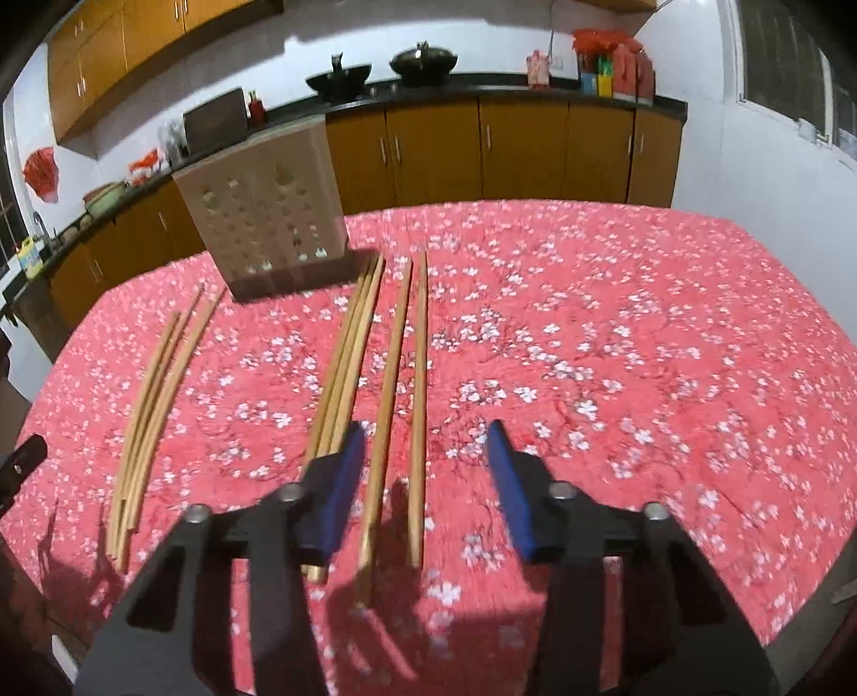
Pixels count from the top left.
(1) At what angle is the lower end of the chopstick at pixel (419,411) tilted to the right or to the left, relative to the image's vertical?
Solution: 2° to the left.
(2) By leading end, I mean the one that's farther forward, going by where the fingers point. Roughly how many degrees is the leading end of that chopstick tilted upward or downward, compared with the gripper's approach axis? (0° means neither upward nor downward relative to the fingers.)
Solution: 31° upward.
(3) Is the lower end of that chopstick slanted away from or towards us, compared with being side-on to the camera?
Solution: Towards us.
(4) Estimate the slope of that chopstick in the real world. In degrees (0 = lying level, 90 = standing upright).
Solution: 0°.
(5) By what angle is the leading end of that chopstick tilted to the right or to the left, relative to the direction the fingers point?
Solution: 1° to the right.
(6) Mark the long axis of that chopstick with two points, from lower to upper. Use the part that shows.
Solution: (415,568) and (424,252)
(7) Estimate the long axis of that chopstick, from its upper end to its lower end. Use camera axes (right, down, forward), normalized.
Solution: x=-0.01, y=0.71, z=-0.70
